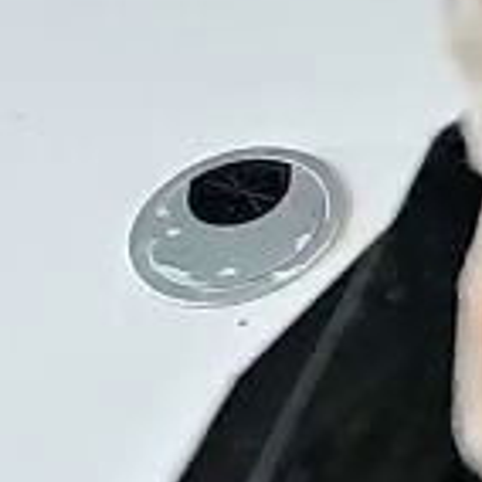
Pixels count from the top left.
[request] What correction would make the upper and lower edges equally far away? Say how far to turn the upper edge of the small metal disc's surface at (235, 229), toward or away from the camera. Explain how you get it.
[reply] Normal (right, down, forward): x=-0.24, y=-0.59, z=-0.77
Result: Turn it toward the camera by 38 degrees
